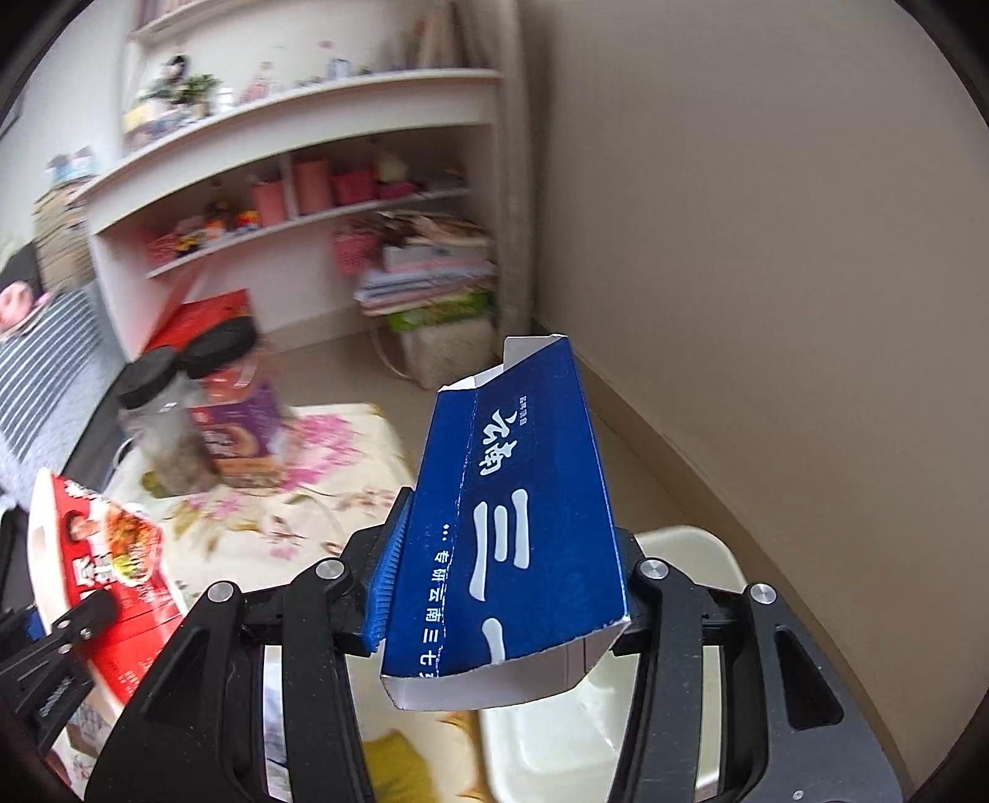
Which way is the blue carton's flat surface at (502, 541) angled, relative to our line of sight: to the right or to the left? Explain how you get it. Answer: Normal (right, down, forward): (-0.40, -0.76, -0.52)
Result: to the left
